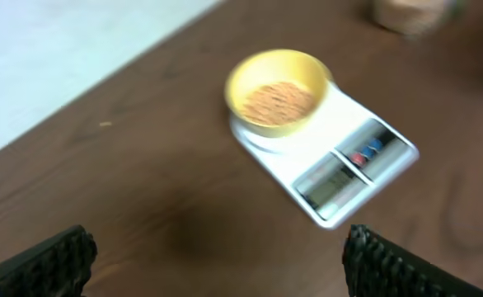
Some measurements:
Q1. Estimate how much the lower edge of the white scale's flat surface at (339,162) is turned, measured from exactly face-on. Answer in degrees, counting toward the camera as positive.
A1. 24

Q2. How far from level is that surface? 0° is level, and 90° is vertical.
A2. 7°

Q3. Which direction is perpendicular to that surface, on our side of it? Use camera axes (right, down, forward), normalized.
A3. (-0.08, -0.44, -0.90)

